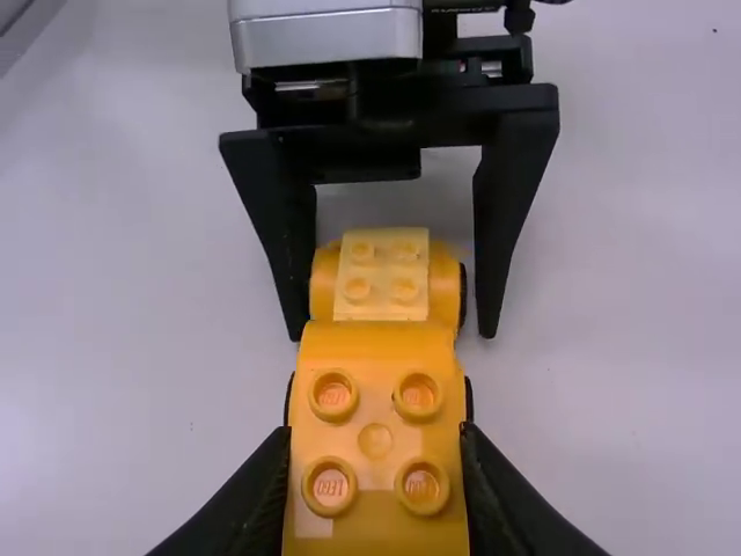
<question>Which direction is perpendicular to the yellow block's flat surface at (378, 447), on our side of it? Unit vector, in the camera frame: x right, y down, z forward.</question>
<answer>[-0.01, -0.49, -0.87]</answer>
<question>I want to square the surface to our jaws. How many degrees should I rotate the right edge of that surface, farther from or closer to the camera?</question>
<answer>0 degrees</answer>
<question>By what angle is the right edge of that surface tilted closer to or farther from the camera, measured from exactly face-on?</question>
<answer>0 degrees</answer>
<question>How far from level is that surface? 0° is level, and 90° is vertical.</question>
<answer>5 degrees</answer>
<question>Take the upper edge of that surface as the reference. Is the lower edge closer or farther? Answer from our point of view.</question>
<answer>closer</answer>
